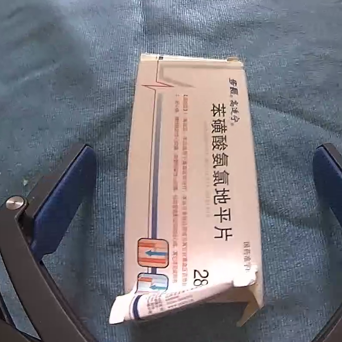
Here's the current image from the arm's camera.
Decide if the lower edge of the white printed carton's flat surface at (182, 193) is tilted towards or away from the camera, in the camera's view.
towards
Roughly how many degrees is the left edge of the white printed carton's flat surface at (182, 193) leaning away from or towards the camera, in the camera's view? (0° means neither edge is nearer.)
away by 2°
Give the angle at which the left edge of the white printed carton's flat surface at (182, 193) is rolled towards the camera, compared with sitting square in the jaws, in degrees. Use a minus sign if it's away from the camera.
1
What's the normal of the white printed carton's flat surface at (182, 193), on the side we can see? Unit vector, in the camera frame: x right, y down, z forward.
x=-0.08, y=-0.26, z=-0.96
